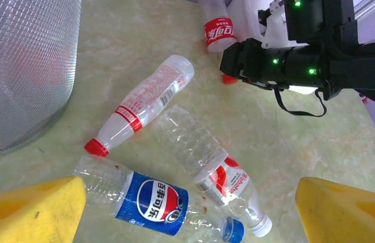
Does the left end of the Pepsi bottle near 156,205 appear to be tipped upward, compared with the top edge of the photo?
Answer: Yes.
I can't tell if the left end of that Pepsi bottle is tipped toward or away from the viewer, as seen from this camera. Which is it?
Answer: Toward.
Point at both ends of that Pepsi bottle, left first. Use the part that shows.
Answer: 73,171 and 242,238
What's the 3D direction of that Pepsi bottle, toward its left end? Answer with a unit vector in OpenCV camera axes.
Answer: x=-0.87, y=-0.43, z=-0.25
